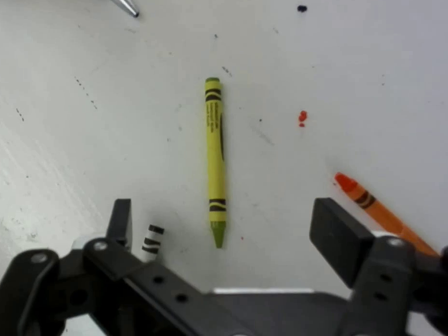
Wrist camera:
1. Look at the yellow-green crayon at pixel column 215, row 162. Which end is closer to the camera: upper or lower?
lower
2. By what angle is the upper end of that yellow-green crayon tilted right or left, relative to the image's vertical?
2 deg left
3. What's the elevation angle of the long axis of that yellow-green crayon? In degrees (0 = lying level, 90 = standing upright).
1 deg
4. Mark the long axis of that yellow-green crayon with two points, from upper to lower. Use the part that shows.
column 213, row 77 and column 218, row 248
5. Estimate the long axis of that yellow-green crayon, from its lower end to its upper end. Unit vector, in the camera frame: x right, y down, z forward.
(-0.03, -0.99, 0.14)
